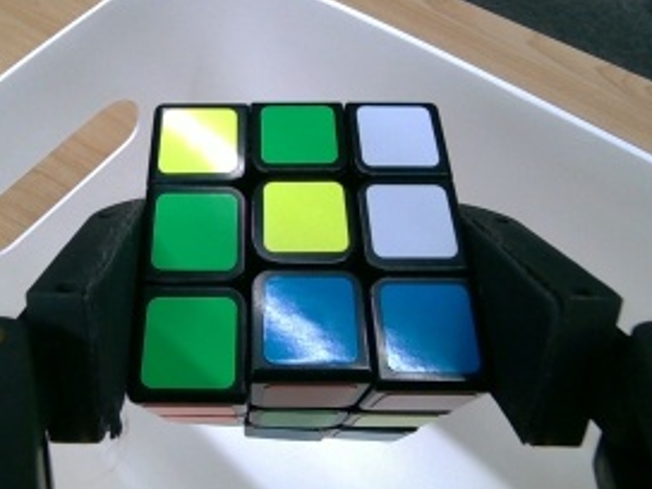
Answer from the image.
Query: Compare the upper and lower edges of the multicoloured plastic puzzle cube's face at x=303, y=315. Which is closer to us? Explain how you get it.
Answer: Normal (right, down, forward): (0.10, -0.42, -0.90)
Result: lower
